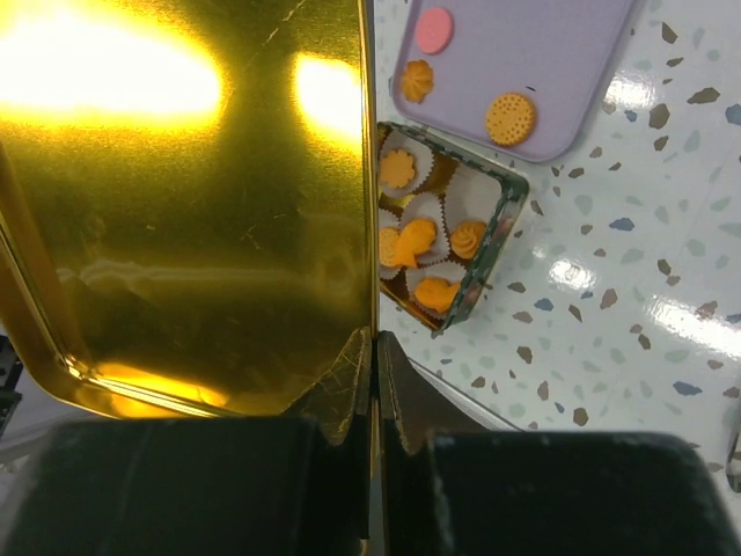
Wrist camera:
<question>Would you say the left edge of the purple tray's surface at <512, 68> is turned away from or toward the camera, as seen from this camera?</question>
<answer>away</answer>
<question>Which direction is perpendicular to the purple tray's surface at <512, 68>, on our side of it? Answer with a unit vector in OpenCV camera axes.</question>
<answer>(-0.68, 0.14, -0.72)</answer>
